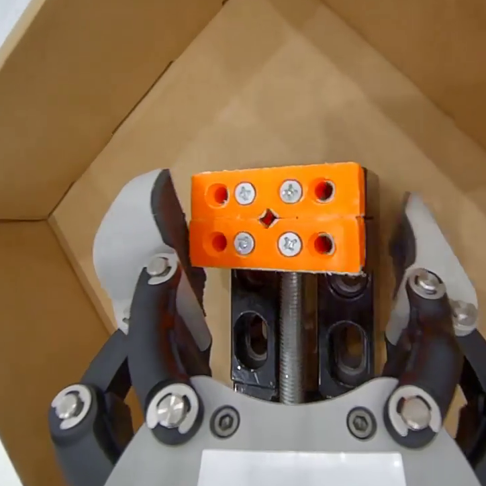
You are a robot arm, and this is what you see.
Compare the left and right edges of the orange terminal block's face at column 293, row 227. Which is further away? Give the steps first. Normal (right, down, forward): x=-0.45, y=0.06, z=-0.89
Result: left
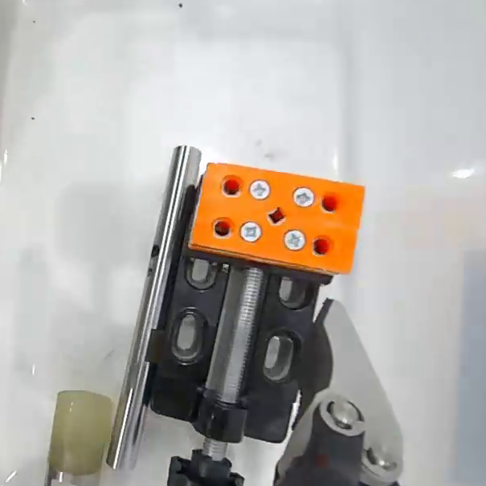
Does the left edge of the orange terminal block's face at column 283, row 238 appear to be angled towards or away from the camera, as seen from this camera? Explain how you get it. Normal (right, down, forward): x=0.18, y=-0.16, z=-0.97
Result: towards
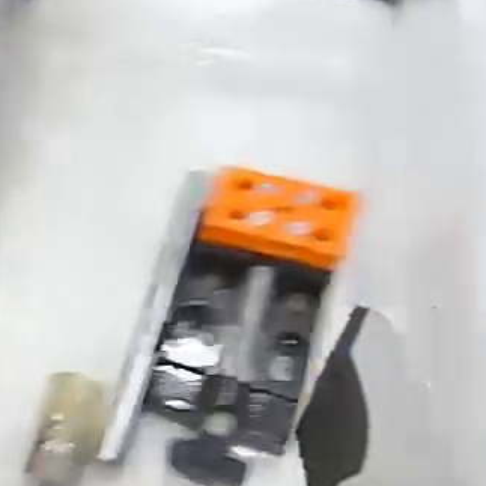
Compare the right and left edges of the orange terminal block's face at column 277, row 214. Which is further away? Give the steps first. Normal (right, down, forward): x=0.17, y=-0.44, z=-0.88
Result: right
